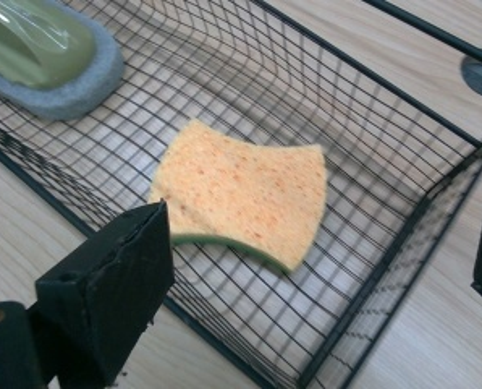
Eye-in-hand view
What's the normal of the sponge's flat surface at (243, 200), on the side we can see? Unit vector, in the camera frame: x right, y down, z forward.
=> [-0.10, -0.36, -0.93]
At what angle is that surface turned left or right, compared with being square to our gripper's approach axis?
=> 3° right
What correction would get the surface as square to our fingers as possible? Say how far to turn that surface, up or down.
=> turn it 39° down
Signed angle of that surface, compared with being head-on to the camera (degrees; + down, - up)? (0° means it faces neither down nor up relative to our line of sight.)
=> -20
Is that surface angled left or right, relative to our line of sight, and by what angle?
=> 5° left
